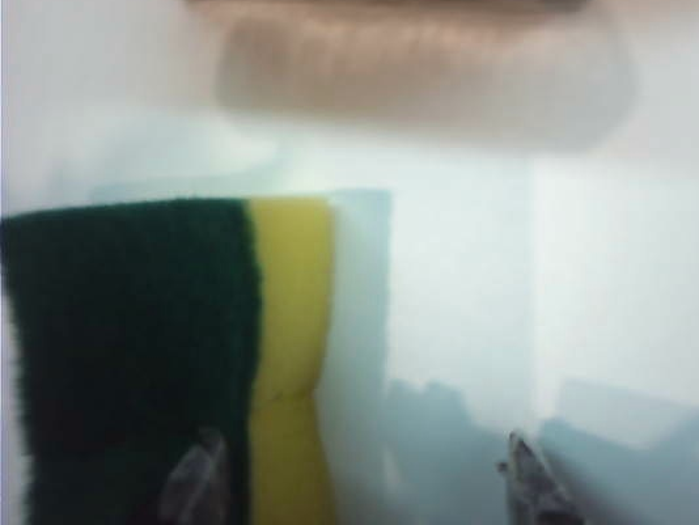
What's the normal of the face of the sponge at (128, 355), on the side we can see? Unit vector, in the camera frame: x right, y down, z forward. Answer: (-0.48, 0.15, -0.86)
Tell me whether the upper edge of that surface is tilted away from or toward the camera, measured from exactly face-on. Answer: toward the camera
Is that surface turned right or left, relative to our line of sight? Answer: left
